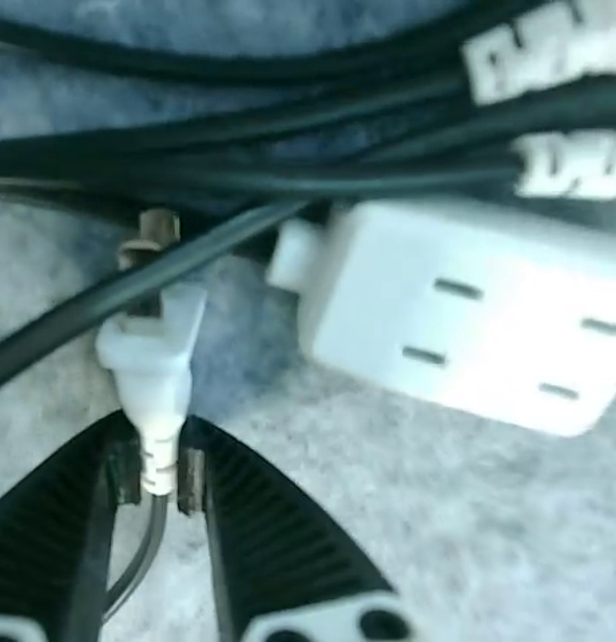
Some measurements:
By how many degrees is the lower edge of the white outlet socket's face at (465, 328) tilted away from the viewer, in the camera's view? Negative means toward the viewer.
28

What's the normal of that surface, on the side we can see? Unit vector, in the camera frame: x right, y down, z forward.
x=0.03, y=0.44, z=-0.90

